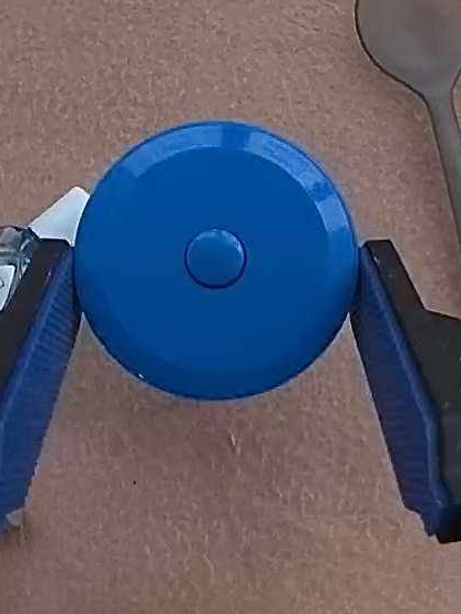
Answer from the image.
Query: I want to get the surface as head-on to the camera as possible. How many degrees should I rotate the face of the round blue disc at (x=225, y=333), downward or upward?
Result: turn it up by 6°
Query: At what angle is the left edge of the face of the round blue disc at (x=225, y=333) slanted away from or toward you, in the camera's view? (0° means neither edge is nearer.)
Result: 0°
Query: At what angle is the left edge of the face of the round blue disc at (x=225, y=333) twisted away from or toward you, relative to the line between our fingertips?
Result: away by 1°
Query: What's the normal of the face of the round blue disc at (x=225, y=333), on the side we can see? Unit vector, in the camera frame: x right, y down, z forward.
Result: (0.00, 0.06, -1.00)
